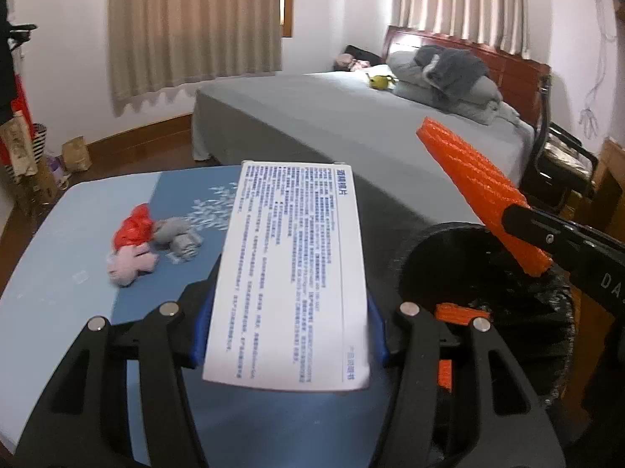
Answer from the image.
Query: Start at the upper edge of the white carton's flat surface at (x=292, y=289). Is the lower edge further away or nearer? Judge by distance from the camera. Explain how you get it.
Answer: Normal (right, down, forward): x=0.09, y=-0.52, z=-0.85
Result: Nearer.
